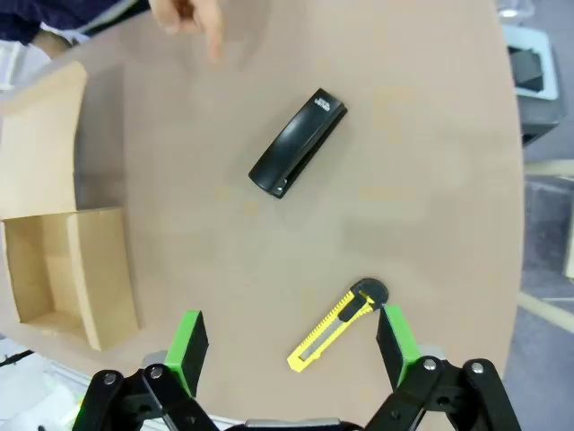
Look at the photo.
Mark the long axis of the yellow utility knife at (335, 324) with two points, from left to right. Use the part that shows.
(290, 367) and (379, 280)

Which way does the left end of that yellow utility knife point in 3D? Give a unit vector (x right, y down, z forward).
[-0.59, 0.76, 0.29]

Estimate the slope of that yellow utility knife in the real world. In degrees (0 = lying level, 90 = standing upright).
3°

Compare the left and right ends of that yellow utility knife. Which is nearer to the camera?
right

